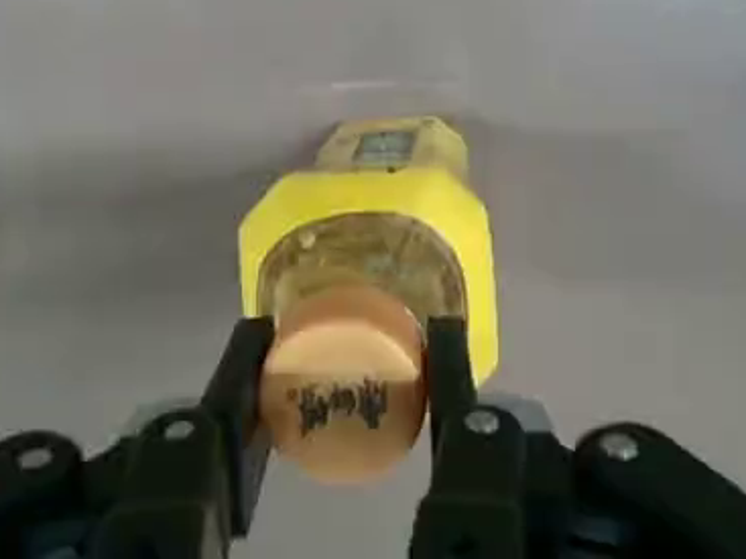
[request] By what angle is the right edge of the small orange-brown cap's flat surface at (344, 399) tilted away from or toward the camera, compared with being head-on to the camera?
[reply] 3 degrees toward the camera
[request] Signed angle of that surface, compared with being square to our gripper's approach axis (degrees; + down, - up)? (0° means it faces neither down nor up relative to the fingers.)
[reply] -7
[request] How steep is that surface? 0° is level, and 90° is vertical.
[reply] 5 degrees
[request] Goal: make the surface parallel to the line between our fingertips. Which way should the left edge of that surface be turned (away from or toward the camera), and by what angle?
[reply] turn it 1 degree away from the camera
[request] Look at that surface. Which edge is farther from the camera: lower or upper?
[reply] the lower edge
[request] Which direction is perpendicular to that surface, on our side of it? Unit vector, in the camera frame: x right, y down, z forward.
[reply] x=-0.01, y=0.25, z=-0.97
